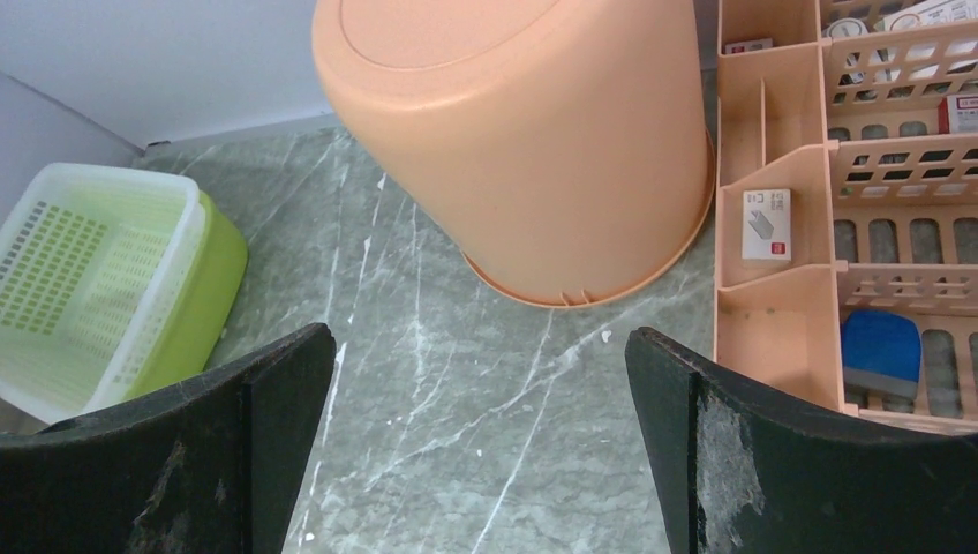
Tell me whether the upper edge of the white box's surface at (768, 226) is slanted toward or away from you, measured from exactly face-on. Away.
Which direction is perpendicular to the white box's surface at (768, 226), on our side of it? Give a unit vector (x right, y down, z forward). [-0.40, -0.34, -0.85]
